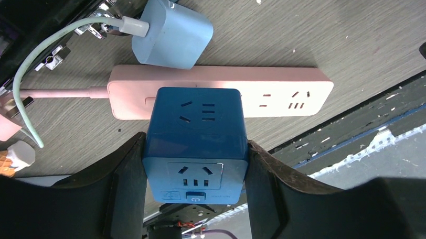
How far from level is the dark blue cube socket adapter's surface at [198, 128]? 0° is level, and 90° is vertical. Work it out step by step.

Normal (right, down, forward): [0.04, -0.66, -0.75]
Up: [0.16, 0.70, -0.69]
Result: 87°

